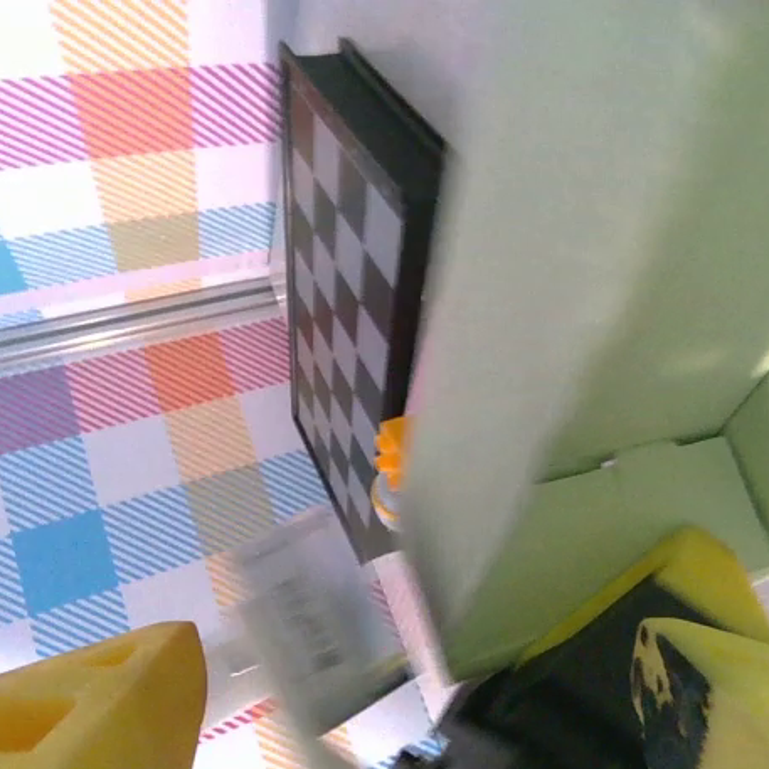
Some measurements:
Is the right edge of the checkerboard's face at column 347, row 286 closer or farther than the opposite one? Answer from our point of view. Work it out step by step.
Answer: Normal (right, down, forward): x=-0.91, y=0.25, z=-0.34
Result: closer
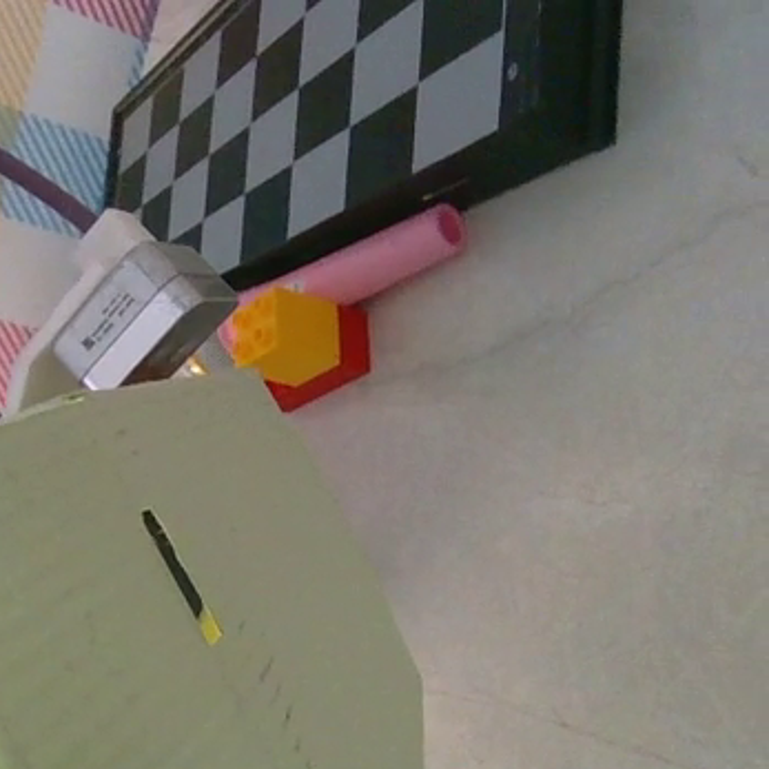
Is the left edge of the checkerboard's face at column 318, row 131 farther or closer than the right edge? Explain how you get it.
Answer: Normal (right, down, forward): x=-0.71, y=-0.21, z=-0.67
Result: farther
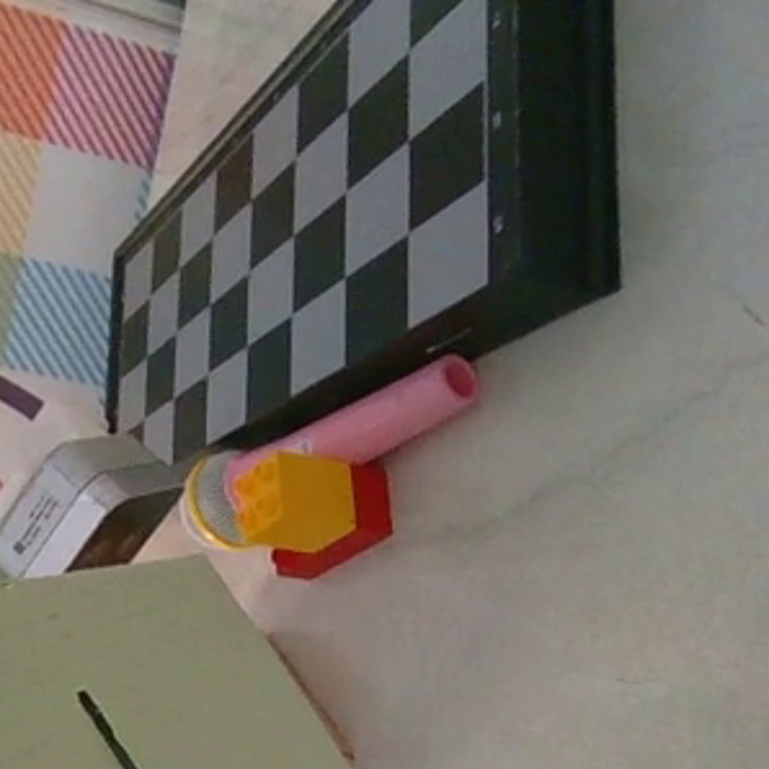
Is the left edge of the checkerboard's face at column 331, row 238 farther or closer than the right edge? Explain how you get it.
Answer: Normal (right, down, forward): x=-0.79, y=-0.20, z=-0.57
Result: farther
